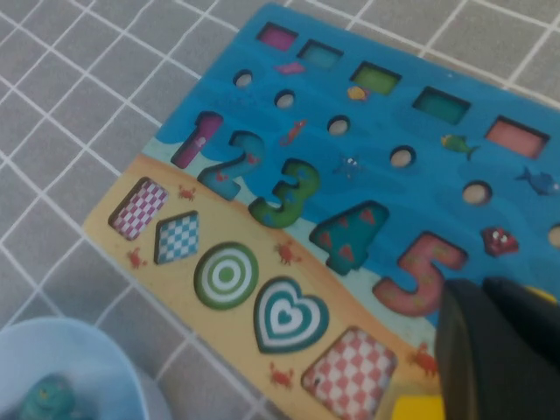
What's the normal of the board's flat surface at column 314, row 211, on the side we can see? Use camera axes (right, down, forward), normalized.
[-0.32, -0.40, -0.86]

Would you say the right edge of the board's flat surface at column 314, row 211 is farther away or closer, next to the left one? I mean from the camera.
Closer

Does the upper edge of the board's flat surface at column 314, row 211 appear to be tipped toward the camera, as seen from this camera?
No

